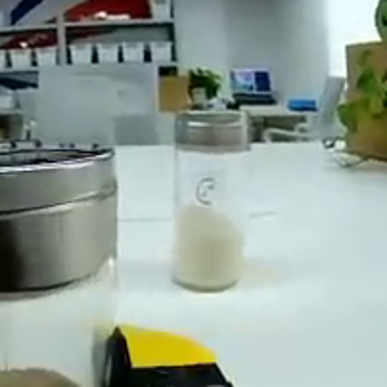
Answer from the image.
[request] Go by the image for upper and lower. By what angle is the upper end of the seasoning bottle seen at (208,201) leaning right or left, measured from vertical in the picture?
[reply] 0°.
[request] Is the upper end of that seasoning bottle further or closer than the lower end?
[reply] Closer.
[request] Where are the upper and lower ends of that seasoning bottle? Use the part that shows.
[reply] (206,111) and (205,290)
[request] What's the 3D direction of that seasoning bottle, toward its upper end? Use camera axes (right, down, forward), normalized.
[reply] (-0.02, -0.96, -0.27)
